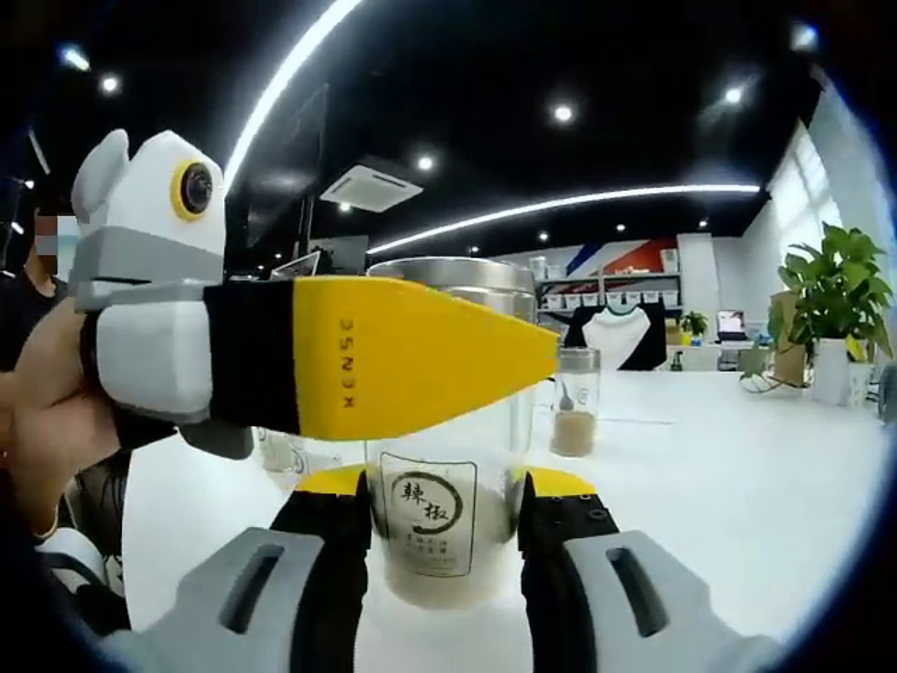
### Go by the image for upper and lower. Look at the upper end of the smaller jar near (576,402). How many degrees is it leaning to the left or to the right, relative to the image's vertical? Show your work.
Ends: upper (576,348); lower (573,456)
Result: 2° to the right

